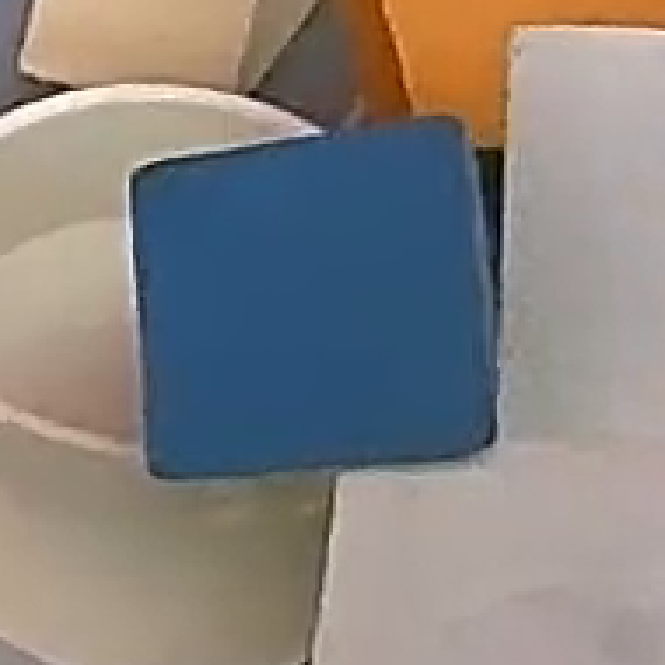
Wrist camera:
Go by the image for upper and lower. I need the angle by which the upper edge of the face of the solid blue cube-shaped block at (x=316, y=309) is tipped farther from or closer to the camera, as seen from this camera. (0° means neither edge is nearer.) 13 degrees farther
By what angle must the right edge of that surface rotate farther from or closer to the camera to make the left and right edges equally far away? 0 degrees
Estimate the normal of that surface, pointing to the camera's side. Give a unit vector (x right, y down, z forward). [0.00, -0.21, -0.98]
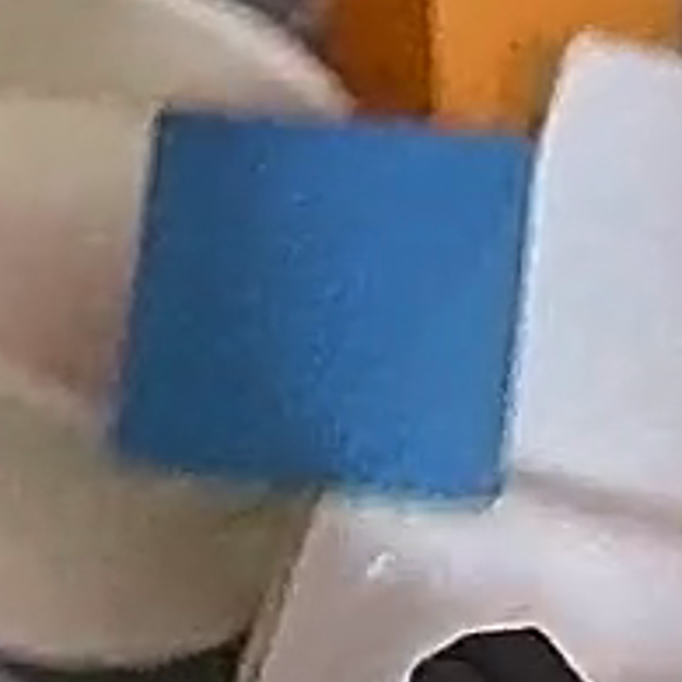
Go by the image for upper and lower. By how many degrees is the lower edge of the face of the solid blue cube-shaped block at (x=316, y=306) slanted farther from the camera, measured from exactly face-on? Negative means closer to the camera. -4
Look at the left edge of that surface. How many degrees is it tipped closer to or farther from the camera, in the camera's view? 12 degrees closer
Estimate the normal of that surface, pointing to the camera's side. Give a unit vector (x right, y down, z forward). [0.22, -0.06, -0.97]
